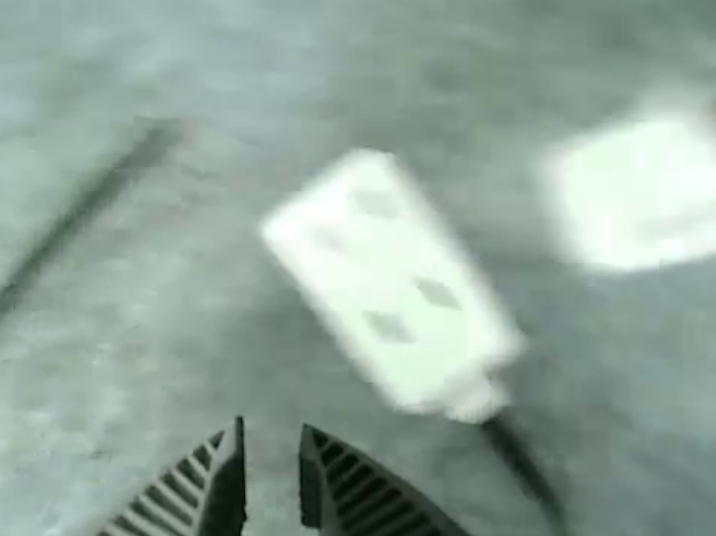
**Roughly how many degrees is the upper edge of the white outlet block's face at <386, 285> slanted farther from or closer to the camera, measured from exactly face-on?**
Farther by 4°.

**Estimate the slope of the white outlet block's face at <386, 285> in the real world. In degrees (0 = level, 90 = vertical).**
7°.

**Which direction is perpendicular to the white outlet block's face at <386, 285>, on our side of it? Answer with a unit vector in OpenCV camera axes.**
(-0.13, -0.09, -0.99)

